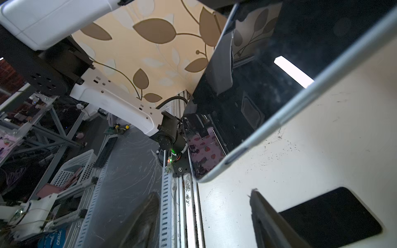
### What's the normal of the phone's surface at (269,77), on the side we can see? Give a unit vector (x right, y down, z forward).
x=-0.89, y=-0.09, z=-0.46

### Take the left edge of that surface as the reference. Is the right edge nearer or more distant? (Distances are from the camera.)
Nearer.

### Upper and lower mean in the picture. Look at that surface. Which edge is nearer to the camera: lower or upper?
The lower edge.

